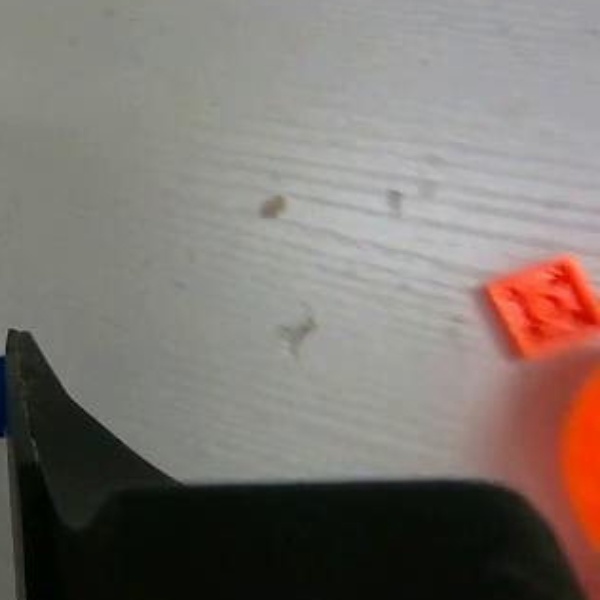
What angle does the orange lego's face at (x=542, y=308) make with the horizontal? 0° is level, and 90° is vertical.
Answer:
3°
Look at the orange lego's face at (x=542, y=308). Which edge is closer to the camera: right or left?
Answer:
Left
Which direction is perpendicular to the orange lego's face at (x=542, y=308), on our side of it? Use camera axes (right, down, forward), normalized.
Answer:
[0.11, -0.10, -0.99]
